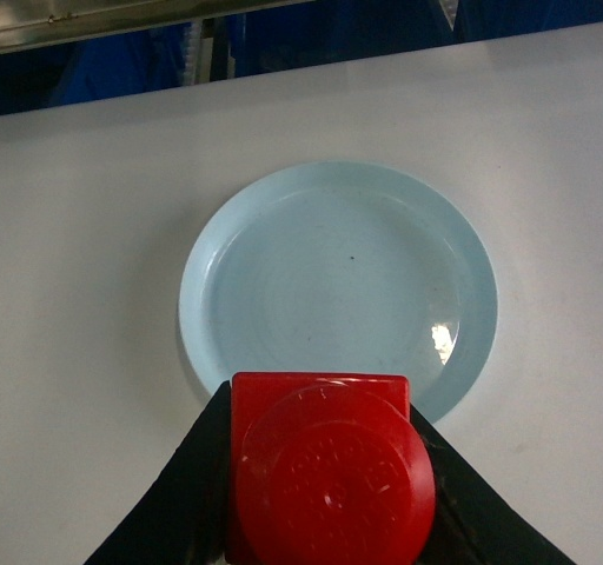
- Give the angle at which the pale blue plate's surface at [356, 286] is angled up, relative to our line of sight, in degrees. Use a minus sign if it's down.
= 24
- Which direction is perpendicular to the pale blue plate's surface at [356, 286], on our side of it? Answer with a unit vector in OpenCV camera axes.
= (-0.07, -0.41, -0.91)
